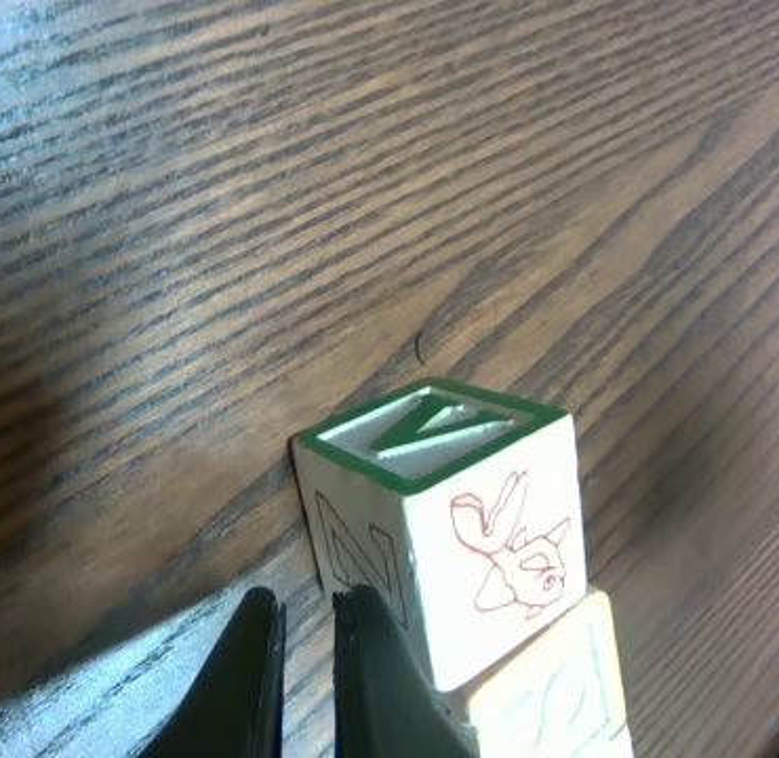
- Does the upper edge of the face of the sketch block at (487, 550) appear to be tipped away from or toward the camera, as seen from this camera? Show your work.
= Normal (right, down, forward): (0.57, 0.15, -0.81)
Result: Toward
